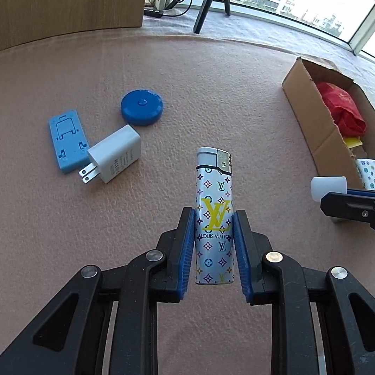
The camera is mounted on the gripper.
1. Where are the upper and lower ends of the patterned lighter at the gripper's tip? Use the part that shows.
(214, 147) and (213, 284)
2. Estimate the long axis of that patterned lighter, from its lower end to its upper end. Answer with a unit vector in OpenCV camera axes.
[0.06, -0.94, 0.33]
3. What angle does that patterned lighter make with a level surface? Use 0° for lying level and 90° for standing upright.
6 degrees
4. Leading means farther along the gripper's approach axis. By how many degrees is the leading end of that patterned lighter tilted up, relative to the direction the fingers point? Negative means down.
47
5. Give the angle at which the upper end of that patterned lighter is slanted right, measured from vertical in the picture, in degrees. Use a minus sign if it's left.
0
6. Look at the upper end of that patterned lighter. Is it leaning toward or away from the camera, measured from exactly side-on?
away from the camera
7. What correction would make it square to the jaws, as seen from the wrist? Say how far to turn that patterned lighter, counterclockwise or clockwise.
turn it counterclockwise by 1 degree
